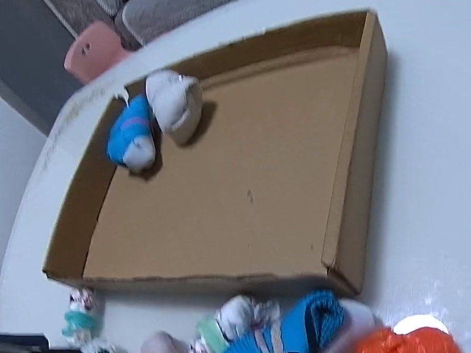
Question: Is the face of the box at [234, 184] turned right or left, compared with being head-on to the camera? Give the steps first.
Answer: Normal (right, down, forward): (-0.56, -0.52, -0.64)
Result: left

